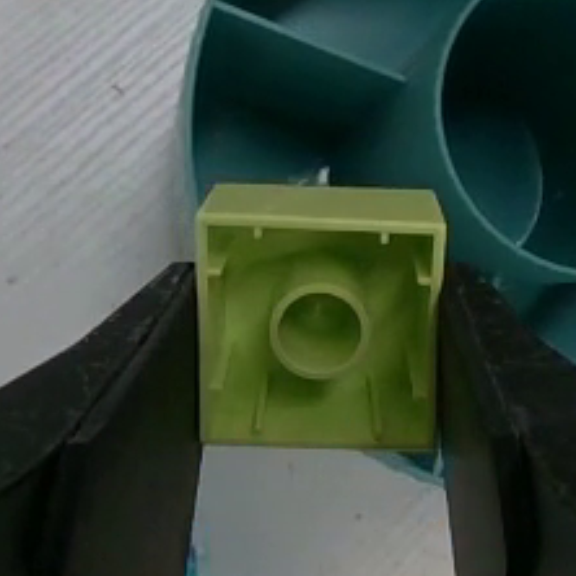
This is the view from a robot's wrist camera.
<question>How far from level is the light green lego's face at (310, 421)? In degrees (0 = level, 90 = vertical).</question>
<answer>14 degrees</answer>
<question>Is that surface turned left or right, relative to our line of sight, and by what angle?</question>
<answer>3 degrees left</answer>
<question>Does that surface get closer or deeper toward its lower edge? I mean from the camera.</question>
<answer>deeper</answer>
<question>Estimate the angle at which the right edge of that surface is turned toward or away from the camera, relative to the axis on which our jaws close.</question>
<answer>0 degrees</answer>
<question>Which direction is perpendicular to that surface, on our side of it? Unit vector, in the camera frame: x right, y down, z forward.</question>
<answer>[-0.07, 0.08, -0.99]</answer>
